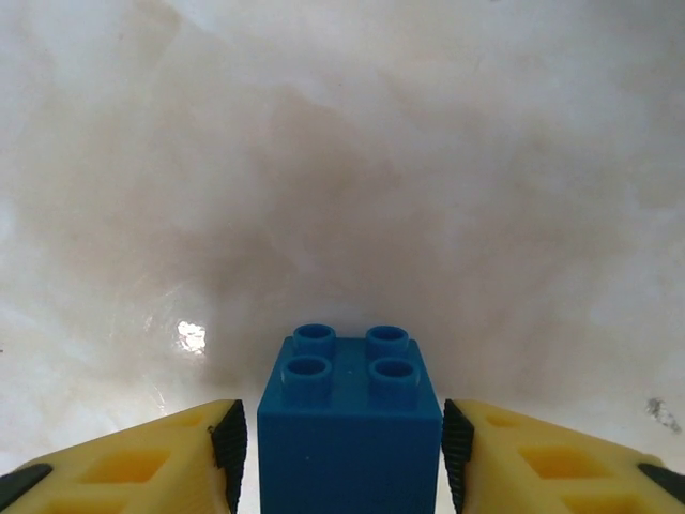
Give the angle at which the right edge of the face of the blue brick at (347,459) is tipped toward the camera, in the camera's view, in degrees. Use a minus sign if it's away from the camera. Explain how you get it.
Normal (right, down, forward): [0.01, 0.18, -0.98]
Result: -1
